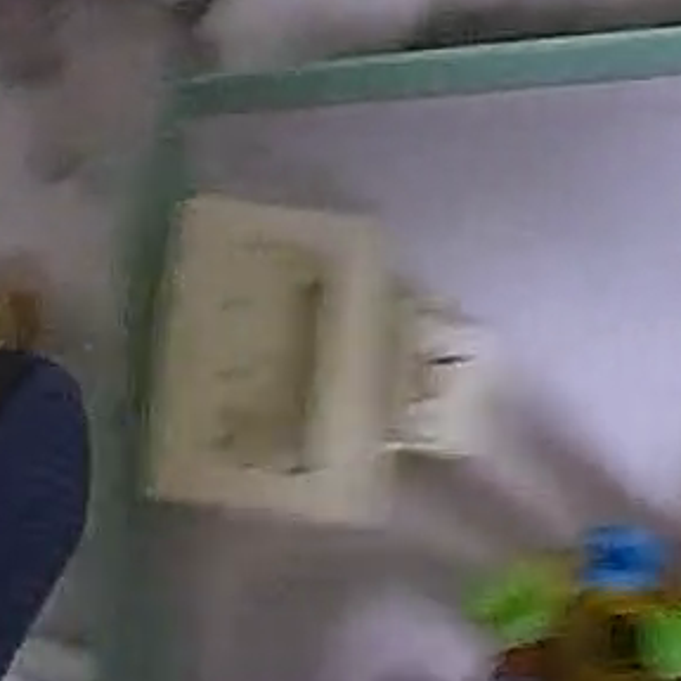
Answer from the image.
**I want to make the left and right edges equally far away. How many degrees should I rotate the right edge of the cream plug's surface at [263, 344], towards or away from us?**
Turn it away from us by 3°.

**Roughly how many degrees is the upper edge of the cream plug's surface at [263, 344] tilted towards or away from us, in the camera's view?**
Away by 9°.

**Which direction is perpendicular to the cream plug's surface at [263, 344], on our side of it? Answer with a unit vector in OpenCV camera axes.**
(0.00, -0.16, -0.99)

